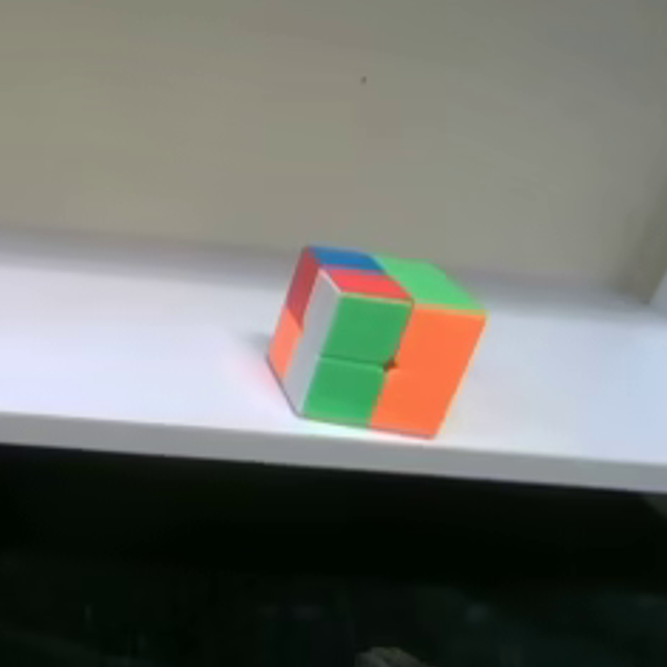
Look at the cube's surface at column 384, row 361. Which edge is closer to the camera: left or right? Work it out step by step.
Normal (right, down, forward): [0.25, 0.42, -0.87]
Result: the left edge
